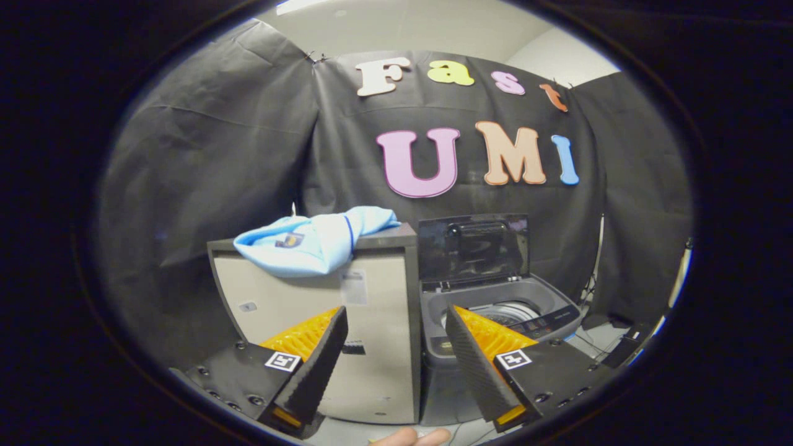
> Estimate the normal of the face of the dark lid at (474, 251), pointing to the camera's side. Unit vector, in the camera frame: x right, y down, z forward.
(-0.06, 0.03, -1.00)
